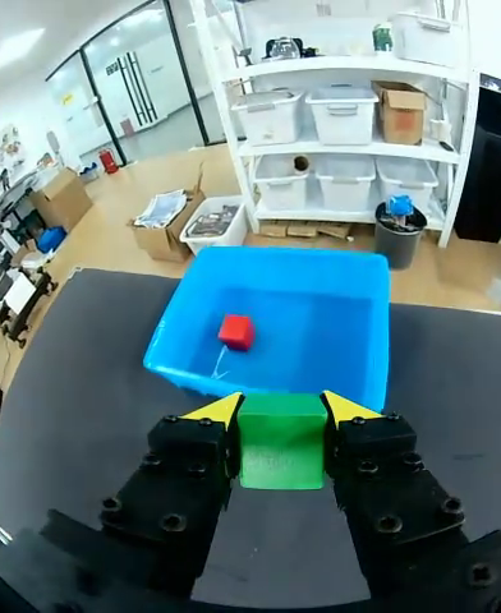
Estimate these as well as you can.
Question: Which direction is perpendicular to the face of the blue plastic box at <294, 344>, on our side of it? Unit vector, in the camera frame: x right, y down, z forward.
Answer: (-0.27, -0.57, -0.78)

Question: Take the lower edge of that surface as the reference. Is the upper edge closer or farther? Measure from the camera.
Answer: Farther.

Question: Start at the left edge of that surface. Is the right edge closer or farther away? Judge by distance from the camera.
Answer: Closer.

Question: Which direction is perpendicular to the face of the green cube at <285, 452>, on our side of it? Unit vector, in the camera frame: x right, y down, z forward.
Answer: (-0.12, -0.17, -0.98)

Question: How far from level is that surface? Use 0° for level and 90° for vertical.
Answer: 28°.

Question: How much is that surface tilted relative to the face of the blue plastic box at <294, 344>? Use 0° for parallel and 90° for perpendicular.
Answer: 27°.

